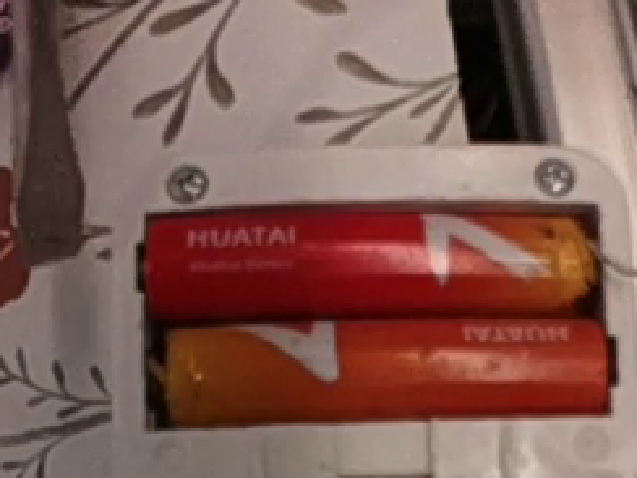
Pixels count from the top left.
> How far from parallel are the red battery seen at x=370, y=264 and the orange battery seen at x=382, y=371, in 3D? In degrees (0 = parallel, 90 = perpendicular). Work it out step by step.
Ends: left x=144, y=268; right x=596, y=272
Axis, right to left (right, down, forward): (-1.00, 0.00, 0.01)
Other ends: right x=609, y=370; left x=155, y=380
Other axis, left to right: (1.00, -0.02, -0.02)
Result: 2 deg
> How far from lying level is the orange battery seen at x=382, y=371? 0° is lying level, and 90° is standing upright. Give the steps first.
Ends: left x=155, y=380; right x=609, y=370
Axis, right to left (right, down, forward): (-1.00, 0.02, 0.02)
Up: (-0.15, -0.30, -0.94)
Result: 7 deg
